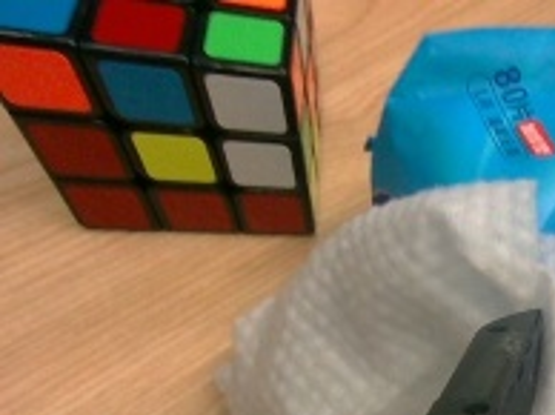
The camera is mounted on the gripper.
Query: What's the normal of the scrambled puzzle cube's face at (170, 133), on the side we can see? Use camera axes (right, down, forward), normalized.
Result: x=-0.10, y=0.74, z=-0.66
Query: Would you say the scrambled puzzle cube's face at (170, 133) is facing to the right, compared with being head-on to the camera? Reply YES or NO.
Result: NO
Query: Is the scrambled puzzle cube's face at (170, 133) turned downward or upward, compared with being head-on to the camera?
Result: down
